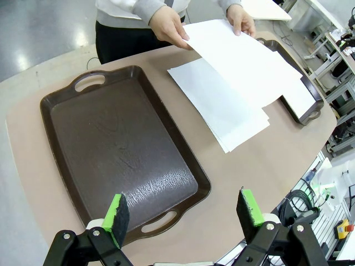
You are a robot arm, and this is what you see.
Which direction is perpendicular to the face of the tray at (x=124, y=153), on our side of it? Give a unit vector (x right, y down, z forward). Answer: x=0.26, y=-0.38, z=-0.89
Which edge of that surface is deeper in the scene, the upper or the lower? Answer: upper
